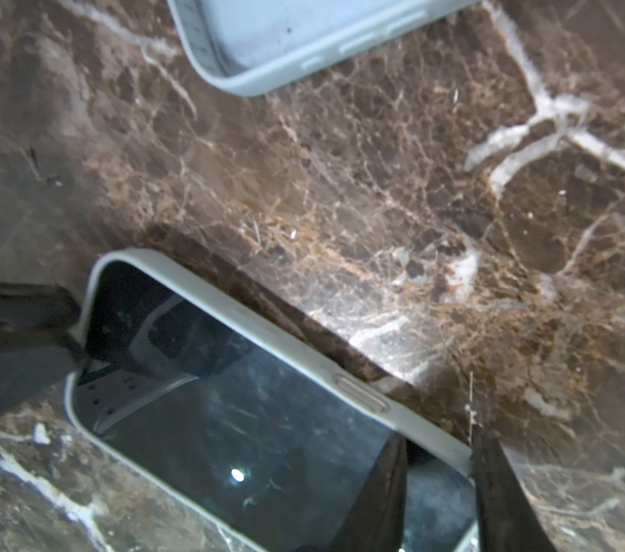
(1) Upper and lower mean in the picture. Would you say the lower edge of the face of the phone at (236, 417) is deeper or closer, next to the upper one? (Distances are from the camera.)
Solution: deeper
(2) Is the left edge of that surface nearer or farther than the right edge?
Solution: farther
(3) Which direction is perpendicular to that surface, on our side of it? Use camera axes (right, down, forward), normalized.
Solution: [-0.52, 0.18, -0.84]
